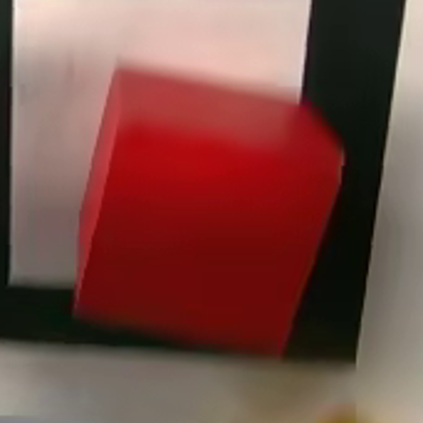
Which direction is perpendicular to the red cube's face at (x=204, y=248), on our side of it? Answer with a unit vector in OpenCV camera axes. x=0.10, y=0.37, z=-0.92
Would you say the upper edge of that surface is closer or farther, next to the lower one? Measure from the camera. Closer.
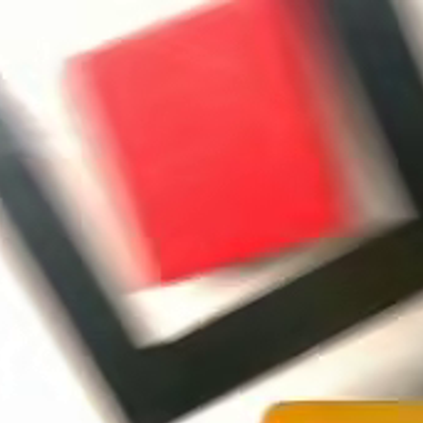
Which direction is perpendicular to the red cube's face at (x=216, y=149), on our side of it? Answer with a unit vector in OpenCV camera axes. x=-0.12, y=0.10, z=-0.99
